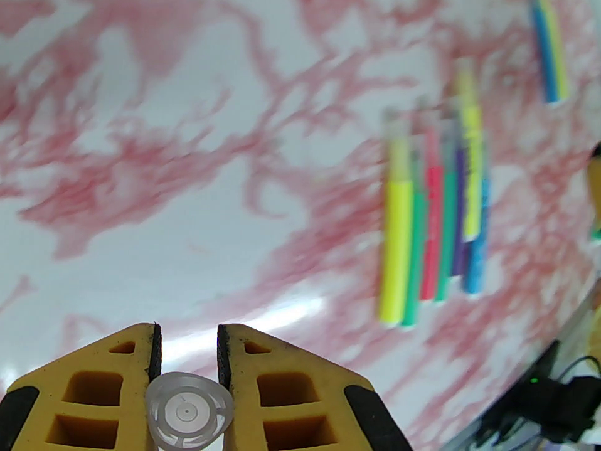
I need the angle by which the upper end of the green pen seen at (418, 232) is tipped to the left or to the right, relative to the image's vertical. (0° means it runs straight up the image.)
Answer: 3 degrees right.
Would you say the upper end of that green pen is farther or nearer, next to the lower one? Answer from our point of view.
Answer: Nearer.
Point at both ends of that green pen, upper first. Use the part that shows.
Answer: (418, 136) and (410, 326)
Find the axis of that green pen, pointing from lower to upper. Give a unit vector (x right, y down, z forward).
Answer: [-0.02, -0.98, -0.19]
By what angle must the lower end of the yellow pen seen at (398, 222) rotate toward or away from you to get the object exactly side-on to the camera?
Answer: Turn it 11 degrees toward me.
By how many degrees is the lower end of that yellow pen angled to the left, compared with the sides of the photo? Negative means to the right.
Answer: 2
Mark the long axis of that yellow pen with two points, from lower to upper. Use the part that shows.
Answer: (391, 324) and (396, 119)
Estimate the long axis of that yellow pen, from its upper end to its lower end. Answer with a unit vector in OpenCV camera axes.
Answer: [0.02, 0.98, 0.19]
